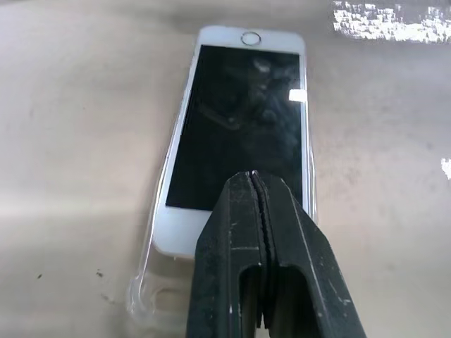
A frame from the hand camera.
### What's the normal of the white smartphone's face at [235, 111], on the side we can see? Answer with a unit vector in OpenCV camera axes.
x=0.04, y=-0.48, z=-0.87

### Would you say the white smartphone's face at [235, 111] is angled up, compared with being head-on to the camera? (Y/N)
Y

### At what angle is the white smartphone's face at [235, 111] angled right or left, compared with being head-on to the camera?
5° right

